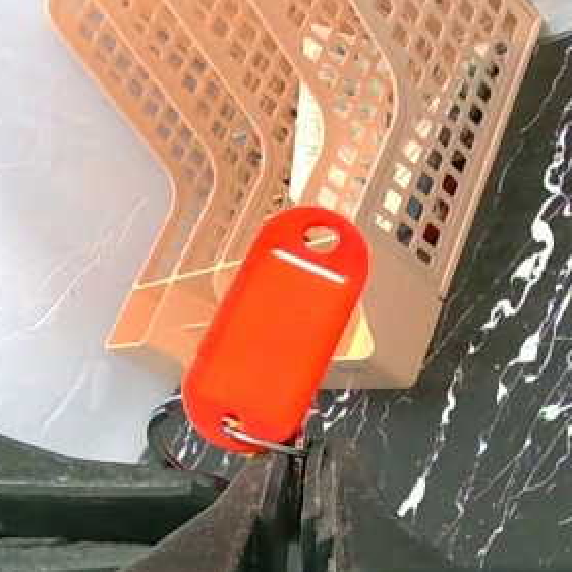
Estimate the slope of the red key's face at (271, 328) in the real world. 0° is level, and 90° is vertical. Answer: 53 deg
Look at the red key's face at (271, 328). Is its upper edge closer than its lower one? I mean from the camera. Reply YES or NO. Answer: NO
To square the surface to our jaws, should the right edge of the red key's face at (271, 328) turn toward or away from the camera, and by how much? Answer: turn it 3 deg toward the camera
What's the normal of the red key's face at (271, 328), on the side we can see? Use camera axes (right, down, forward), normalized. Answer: x=0.01, y=-0.40, z=-0.92
